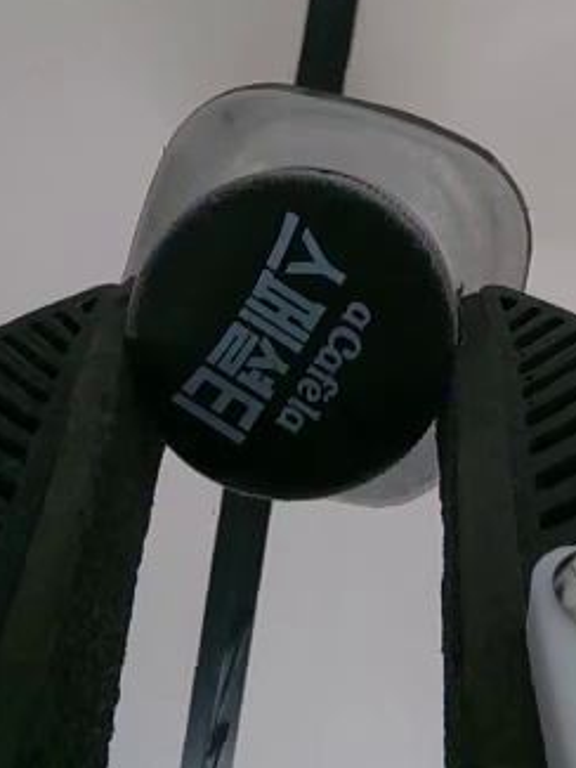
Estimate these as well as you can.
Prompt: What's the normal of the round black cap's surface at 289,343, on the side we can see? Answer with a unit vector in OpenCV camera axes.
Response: (-0.13, 0.28, -0.95)

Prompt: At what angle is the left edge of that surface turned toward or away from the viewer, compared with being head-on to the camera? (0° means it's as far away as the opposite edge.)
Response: 8 deg away from the viewer

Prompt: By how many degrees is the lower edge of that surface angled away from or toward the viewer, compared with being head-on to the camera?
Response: 14 deg away from the viewer

